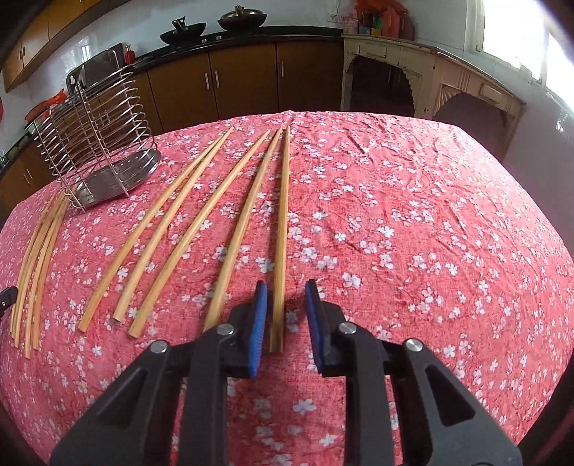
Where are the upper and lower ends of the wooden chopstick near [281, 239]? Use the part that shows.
[287, 125] and [276, 352]
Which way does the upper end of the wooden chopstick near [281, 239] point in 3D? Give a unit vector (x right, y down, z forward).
[0.02, -0.78, 0.63]
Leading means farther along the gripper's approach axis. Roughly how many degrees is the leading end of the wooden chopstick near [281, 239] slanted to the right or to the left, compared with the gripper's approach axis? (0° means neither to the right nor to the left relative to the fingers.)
to the right by 2°
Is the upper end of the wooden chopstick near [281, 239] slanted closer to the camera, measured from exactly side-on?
no
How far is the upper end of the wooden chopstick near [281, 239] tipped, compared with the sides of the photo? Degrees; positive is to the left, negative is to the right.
-3
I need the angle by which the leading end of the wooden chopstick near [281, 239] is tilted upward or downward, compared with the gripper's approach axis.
upward by 37°
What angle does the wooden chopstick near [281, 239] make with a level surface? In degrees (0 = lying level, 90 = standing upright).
0°
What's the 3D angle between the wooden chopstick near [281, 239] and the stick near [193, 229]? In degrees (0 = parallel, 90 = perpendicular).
15°
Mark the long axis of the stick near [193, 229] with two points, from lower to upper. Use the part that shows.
[132, 336] and [269, 131]
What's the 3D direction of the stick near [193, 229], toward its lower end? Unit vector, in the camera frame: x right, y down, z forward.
[-0.28, 0.74, -0.61]
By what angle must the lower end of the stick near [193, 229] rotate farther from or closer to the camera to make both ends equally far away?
turn it farther from the camera by 38°
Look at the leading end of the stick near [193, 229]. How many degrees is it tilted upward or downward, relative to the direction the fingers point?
upward by 36°
